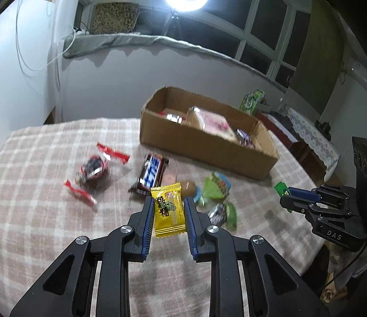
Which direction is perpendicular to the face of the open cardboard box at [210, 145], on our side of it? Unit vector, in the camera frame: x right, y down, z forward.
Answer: (-0.16, 0.71, -0.69)
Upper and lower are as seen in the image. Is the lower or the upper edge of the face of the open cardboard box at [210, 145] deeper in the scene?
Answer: Lower
